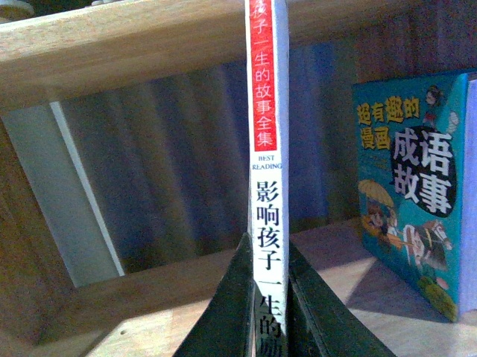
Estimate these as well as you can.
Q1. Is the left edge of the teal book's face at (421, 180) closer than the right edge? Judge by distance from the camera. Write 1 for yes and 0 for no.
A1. 0

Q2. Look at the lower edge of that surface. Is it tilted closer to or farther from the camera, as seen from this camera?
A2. farther

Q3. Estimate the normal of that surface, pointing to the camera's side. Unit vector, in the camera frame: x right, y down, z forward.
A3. x=-0.96, y=0.24, z=-0.11

